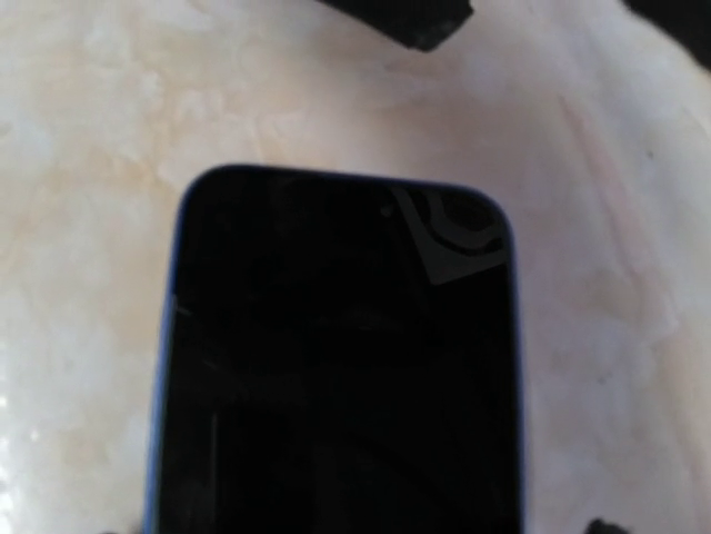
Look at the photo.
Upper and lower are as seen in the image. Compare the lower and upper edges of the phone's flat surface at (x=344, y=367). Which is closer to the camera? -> Lower.
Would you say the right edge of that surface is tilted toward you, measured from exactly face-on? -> No.
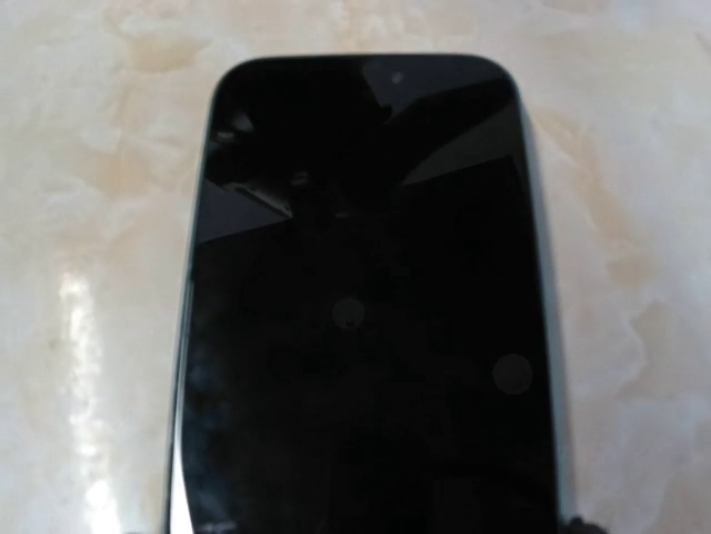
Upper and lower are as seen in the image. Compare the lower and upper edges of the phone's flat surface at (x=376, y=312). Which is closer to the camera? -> Lower.
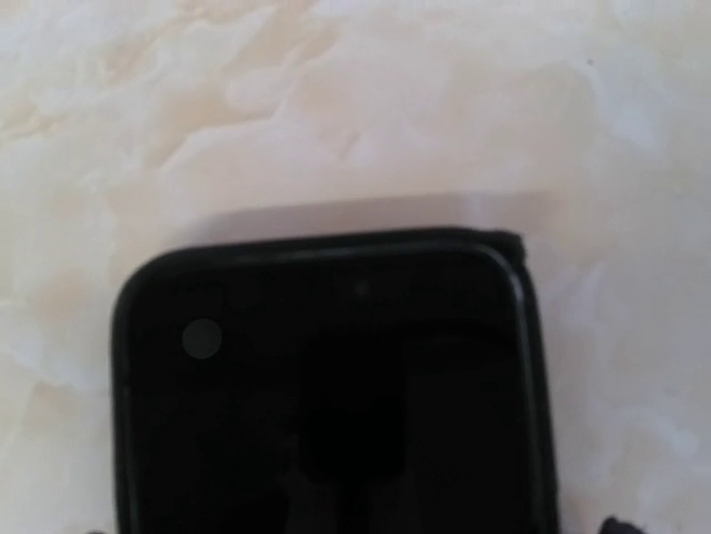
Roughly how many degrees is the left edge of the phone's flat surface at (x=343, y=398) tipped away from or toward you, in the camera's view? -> Away by 1°.
